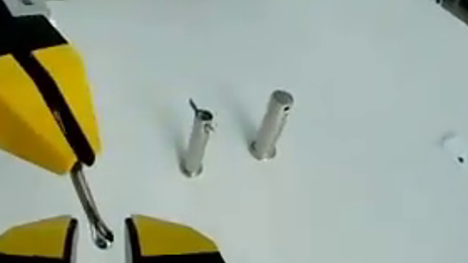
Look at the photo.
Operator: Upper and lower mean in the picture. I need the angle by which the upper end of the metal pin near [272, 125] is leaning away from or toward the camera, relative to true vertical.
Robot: away from the camera by 2°
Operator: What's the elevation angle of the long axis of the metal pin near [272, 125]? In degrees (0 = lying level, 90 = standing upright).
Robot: 88°
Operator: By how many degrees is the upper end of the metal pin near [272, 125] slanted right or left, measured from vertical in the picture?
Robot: right by 21°
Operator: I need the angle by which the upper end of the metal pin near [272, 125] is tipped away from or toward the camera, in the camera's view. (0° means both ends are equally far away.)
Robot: toward the camera by 37°
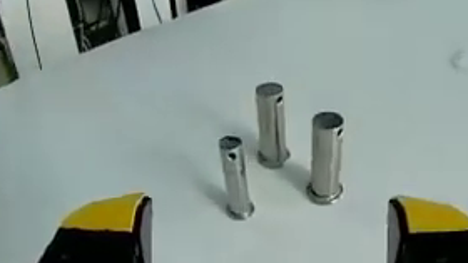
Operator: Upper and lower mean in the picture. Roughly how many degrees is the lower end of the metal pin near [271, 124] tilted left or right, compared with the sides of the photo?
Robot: right by 3°
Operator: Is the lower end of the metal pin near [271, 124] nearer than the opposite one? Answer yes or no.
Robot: no
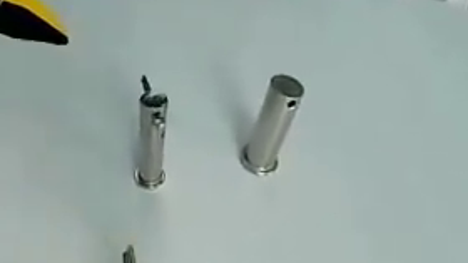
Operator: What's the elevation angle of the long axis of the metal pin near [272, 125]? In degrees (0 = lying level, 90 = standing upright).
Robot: 88°
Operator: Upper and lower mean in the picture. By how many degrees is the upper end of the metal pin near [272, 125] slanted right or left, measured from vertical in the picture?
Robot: right by 21°
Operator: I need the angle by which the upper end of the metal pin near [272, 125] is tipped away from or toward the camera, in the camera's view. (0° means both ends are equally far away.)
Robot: toward the camera by 40°
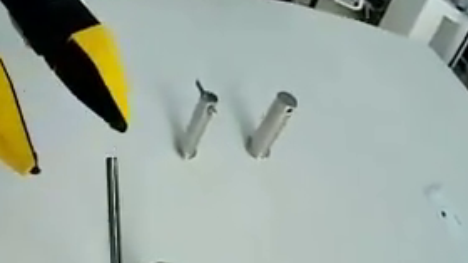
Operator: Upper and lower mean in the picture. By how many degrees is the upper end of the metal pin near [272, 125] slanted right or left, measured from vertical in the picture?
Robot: right by 31°
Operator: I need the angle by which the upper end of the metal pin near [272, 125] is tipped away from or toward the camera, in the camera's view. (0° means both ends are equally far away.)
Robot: toward the camera by 34°
